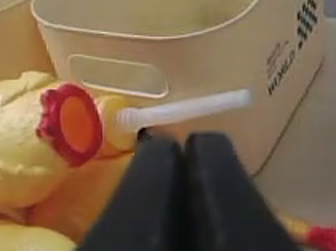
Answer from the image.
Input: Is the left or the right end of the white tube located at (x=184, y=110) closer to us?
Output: Right.
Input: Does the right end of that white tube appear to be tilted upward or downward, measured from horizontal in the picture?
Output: Up.
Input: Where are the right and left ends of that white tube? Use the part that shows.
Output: (x=251, y=97) and (x=117, y=123)
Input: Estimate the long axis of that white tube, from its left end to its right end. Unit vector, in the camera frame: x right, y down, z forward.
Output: x=0.91, y=-0.17, z=-0.38
